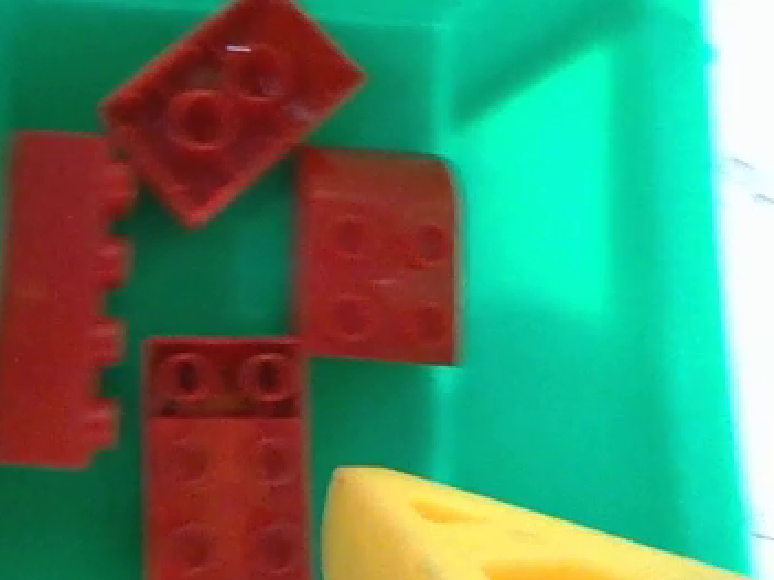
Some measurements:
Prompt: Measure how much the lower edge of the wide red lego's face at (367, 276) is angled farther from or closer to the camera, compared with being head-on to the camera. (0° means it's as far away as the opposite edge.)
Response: closer by 8°

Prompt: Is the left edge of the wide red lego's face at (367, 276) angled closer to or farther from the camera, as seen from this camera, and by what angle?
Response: closer by 12°

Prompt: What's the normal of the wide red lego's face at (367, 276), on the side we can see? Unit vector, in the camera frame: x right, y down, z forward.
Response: x=0.22, y=-0.13, z=-0.97

